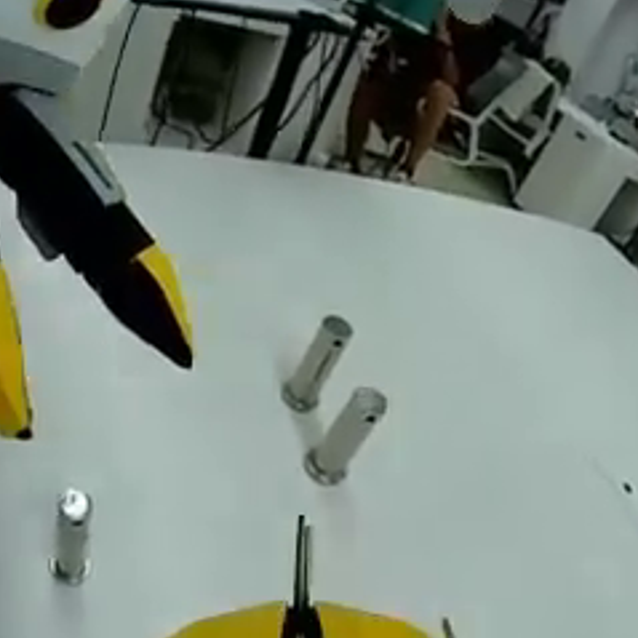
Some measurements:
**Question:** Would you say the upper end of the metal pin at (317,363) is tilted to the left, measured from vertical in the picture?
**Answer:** No

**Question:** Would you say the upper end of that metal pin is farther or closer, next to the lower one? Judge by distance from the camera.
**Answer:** Closer

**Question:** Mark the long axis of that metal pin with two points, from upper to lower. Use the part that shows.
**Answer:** (342,319) and (292,408)

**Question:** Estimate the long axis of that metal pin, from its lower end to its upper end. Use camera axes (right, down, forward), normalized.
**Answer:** x=0.39, y=-0.74, z=-0.55

